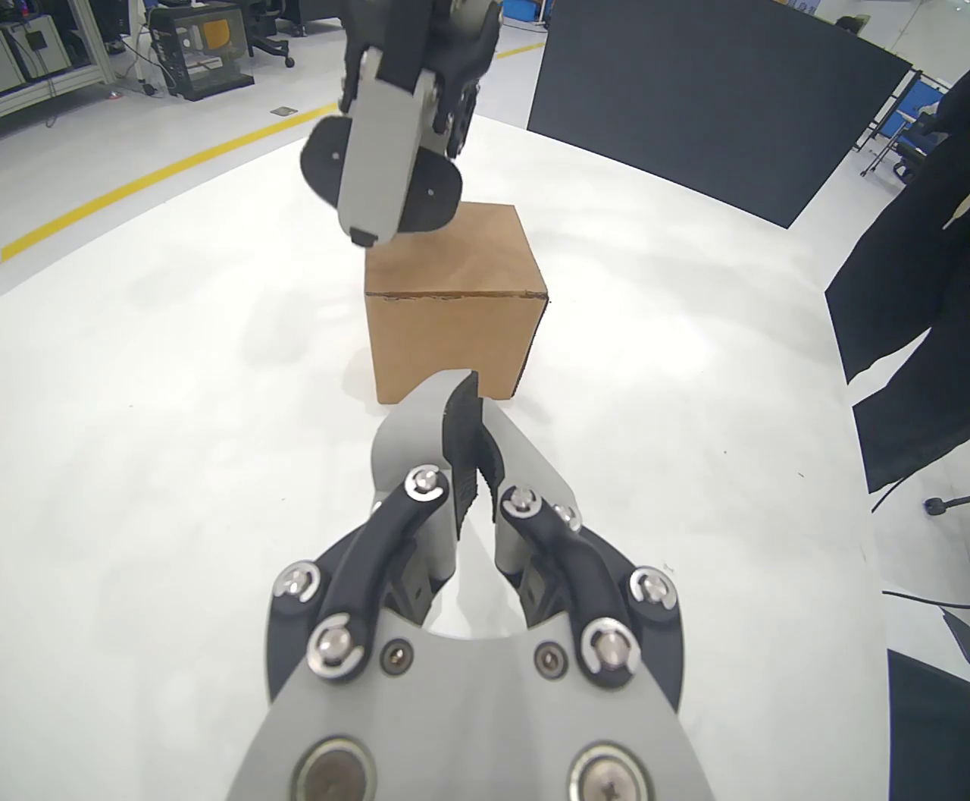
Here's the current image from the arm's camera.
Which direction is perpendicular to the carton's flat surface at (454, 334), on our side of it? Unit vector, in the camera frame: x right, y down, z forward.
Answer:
(0.17, 0.77, -0.61)
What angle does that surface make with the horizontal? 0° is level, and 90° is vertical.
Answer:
85°.
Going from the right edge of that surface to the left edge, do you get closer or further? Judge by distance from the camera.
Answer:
Closer.
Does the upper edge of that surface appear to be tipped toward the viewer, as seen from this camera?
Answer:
Yes.
